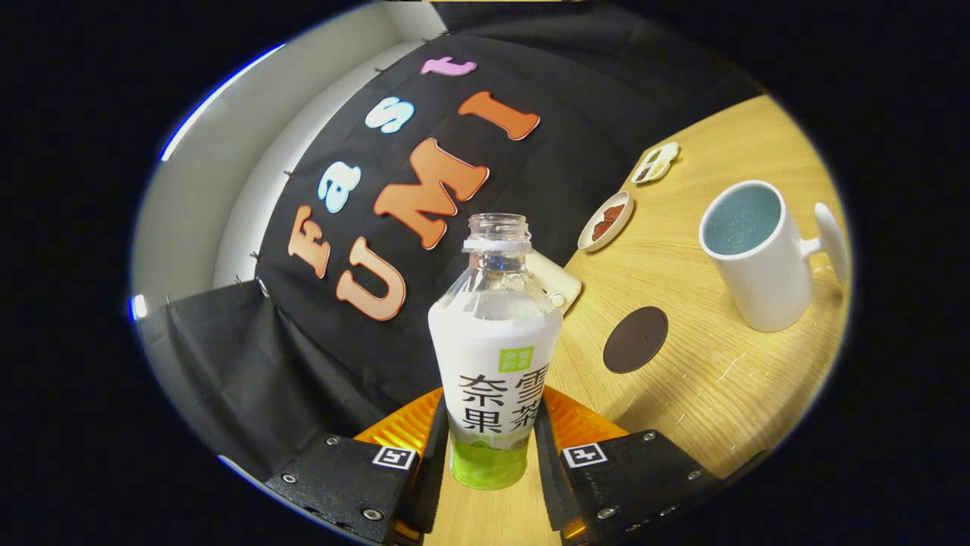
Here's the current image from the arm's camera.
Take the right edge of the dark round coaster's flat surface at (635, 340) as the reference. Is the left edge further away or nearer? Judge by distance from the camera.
further away
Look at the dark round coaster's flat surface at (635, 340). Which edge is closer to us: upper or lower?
lower
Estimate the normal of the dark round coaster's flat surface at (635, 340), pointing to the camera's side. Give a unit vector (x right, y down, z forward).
(-0.83, -0.55, -0.06)
